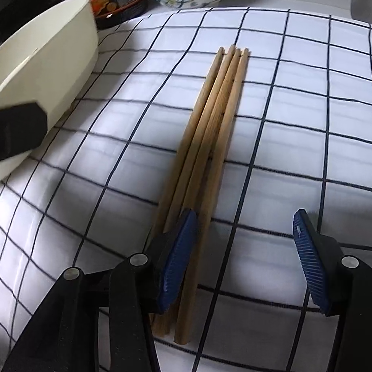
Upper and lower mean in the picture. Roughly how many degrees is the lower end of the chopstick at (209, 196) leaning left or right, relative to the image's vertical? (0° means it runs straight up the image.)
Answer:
left by 13°
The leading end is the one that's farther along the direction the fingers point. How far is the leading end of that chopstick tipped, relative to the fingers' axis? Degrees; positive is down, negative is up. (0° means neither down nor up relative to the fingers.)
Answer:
-45
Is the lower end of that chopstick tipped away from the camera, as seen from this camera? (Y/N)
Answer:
N
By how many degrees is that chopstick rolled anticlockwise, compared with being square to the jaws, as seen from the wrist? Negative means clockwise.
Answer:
-12
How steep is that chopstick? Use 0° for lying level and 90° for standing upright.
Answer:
0°
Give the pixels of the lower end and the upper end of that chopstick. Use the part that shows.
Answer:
(179, 344) and (247, 49)
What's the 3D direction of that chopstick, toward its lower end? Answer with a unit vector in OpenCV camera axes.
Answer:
[-0.26, 0.90, -0.36]
